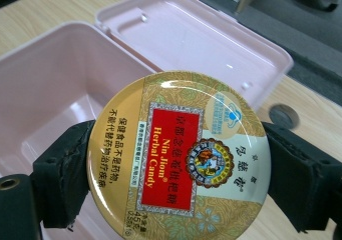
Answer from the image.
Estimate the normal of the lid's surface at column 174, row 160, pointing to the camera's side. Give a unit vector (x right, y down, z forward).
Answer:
(0.08, -0.18, -0.98)
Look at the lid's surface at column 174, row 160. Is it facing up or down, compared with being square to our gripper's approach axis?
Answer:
Up.
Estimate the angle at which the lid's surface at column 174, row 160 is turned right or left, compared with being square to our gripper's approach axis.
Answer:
0 degrees.
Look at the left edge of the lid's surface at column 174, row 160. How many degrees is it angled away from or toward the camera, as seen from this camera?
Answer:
5 degrees toward.
